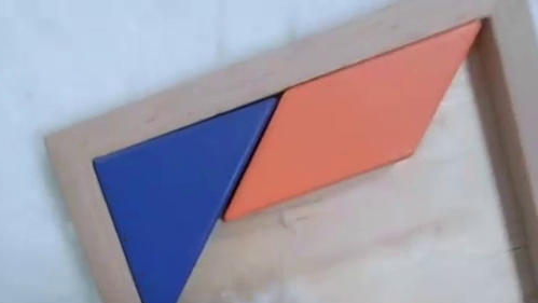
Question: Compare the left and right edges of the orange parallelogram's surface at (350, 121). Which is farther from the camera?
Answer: The right edge

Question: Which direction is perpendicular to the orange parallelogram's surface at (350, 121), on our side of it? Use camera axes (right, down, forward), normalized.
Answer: (0.21, 0.01, -0.98)

